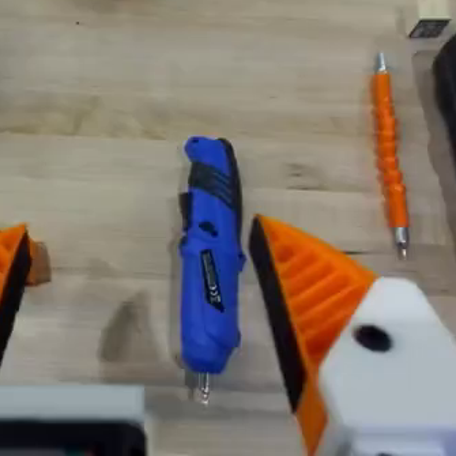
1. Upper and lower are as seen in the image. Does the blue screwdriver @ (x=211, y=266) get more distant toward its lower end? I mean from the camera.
Nope.
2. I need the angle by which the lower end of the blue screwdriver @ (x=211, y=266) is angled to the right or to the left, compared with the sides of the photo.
1 deg to the left.
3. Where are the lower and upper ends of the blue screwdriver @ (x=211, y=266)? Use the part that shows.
(x=209, y=403) and (x=212, y=136)
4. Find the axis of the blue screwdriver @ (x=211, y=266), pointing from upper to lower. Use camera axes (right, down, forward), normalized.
(0.00, 0.95, -0.32)
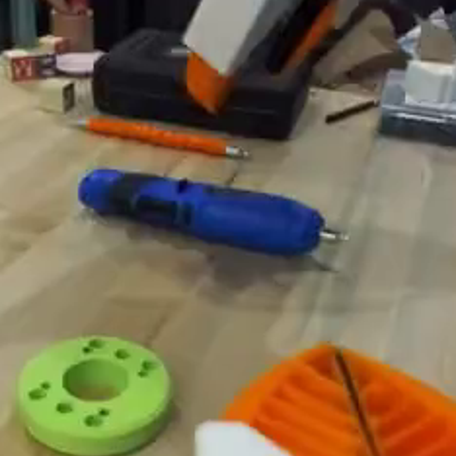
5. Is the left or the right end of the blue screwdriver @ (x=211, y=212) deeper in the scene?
The left end.
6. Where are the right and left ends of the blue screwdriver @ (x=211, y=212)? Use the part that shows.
(x=345, y=239) and (x=79, y=185)
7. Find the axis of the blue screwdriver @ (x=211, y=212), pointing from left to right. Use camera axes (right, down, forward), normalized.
(0.94, 0.20, -0.28)
